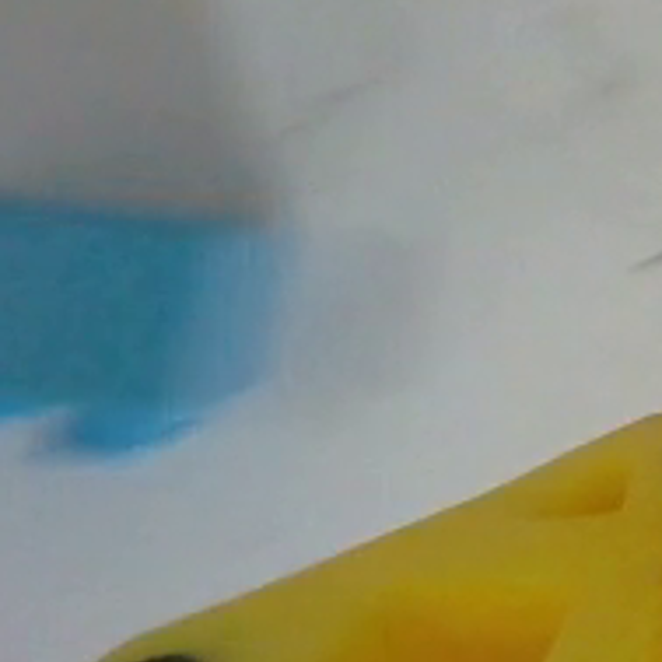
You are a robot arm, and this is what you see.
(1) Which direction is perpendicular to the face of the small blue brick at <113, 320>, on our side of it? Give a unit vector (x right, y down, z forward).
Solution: x=-0.13, y=0.06, z=-0.99
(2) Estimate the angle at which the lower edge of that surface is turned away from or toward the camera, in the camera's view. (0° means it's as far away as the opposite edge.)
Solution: away from the camera by 3 degrees
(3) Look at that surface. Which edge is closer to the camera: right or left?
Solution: the right edge
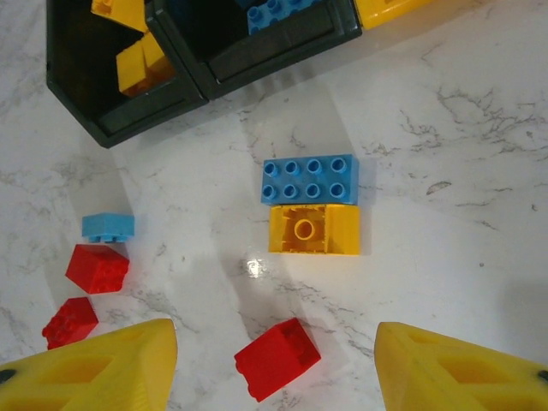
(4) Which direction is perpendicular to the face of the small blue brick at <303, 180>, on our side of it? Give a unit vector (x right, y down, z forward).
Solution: x=-0.44, y=-0.19, z=-0.88
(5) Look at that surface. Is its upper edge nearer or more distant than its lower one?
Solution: more distant
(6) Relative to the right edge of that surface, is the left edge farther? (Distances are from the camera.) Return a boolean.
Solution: true
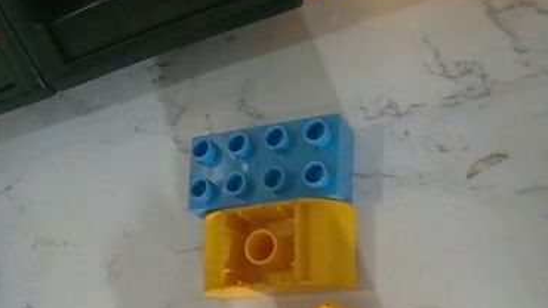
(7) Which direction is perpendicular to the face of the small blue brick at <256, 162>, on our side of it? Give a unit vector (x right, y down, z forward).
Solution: x=-0.40, y=-0.35, z=-0.85
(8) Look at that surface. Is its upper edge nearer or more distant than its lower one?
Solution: more distant
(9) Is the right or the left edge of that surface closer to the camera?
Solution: the right edge
